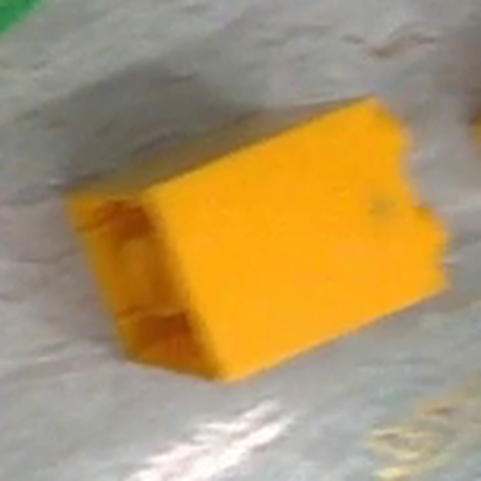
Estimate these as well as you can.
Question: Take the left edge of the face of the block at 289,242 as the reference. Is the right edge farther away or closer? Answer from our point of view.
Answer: farther away

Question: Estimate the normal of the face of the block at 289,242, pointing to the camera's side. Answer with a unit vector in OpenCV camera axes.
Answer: (0.50, 0.01, -0.87)

